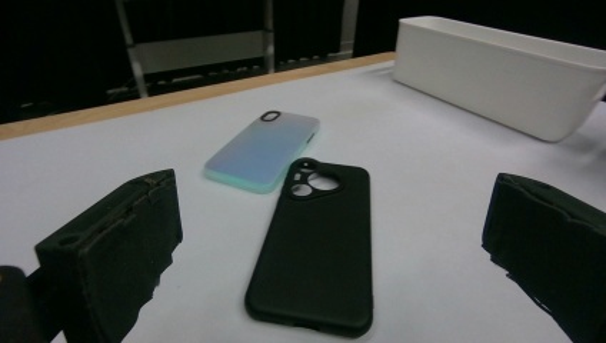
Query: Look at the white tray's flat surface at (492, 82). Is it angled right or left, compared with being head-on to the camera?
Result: Left
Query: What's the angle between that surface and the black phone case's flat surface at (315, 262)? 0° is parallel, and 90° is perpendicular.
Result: 87 deg
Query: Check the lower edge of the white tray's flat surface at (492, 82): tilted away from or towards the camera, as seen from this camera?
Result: Away
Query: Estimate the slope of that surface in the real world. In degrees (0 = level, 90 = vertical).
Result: 87 deg
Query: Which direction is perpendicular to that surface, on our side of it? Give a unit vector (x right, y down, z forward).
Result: (-0.81, 0.36, -0.47)
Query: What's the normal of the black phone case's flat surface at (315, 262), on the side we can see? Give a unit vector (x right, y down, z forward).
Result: (0.04, -0.81, -0.58)
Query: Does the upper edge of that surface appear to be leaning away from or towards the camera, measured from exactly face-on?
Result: Away
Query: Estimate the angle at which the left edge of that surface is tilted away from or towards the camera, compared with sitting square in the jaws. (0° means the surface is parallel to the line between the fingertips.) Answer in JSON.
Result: {"direction": "towards", "degrees": 2}
